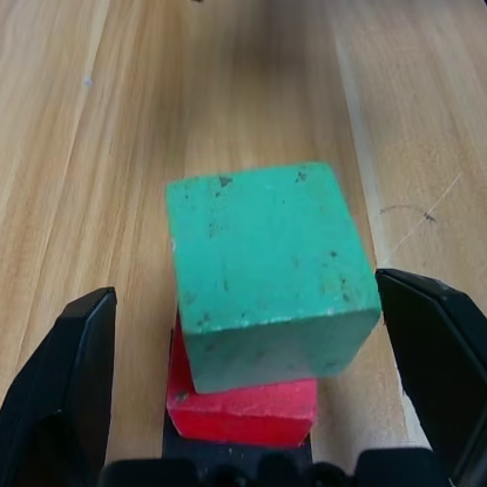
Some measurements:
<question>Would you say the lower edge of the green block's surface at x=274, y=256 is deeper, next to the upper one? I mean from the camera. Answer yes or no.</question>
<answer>No</answer>
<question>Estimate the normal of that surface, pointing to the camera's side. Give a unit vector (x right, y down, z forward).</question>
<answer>[0.04, -0.57, -0.82]</answer>
